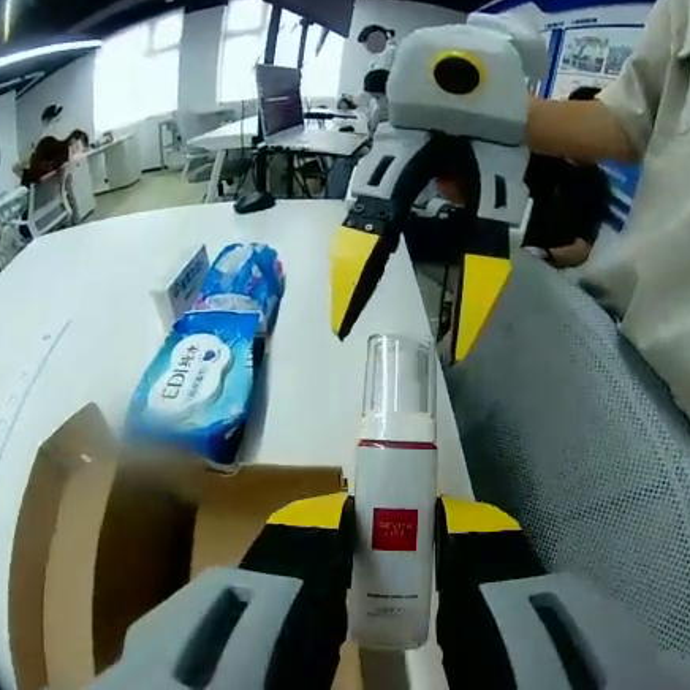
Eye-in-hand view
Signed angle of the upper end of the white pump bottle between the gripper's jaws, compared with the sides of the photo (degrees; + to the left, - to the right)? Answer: -3
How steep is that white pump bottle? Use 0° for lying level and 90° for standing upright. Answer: 25 degrees.
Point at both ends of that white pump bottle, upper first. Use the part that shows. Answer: (402, 335) and (387, 650)
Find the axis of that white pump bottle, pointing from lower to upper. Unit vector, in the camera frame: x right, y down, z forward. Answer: (0.10, -0.93, 0.36)
